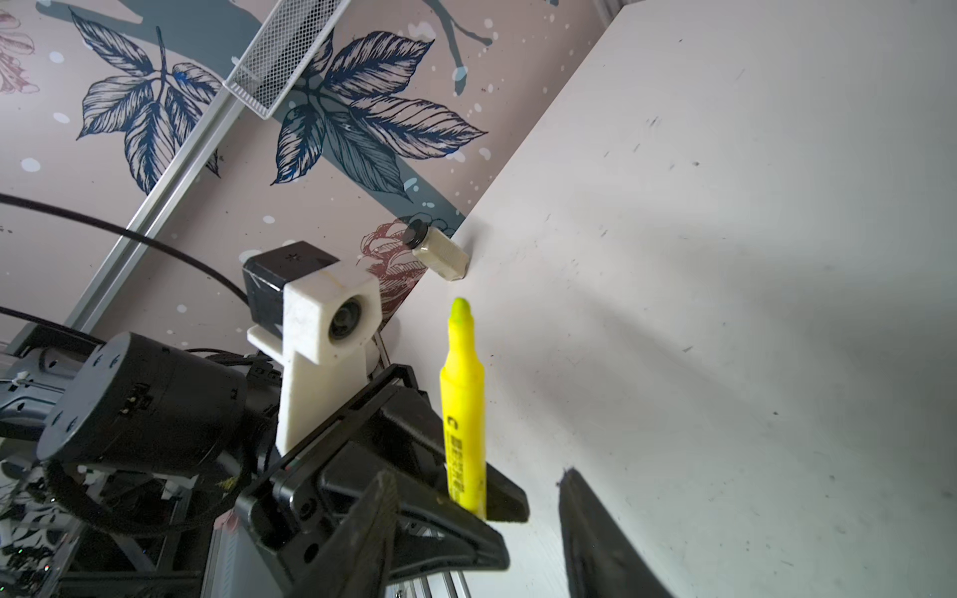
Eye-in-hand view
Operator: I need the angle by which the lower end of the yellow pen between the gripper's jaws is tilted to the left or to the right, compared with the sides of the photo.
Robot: To the right by 1°
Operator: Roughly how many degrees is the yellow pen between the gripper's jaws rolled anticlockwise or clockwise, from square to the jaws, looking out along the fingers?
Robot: 0°
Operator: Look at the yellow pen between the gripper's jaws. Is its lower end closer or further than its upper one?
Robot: Further
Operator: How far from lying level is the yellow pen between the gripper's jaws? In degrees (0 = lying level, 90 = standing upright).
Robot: 42°
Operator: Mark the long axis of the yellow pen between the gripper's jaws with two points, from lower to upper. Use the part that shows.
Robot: (x=465, y=520) and (x=460, y=297)
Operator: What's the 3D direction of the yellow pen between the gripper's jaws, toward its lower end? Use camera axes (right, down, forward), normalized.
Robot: (0.00, 0.91, 0.40)
